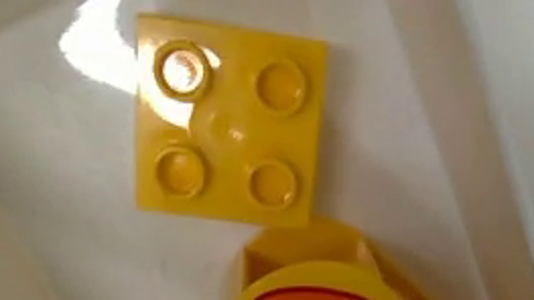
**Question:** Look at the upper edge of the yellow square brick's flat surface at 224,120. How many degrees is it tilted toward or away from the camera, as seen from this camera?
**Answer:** toward by 5°

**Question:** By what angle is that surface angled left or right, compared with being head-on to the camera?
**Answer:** left by 4°

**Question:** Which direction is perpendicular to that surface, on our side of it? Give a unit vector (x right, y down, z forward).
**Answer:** [-0.02, 0.12, -0.99]

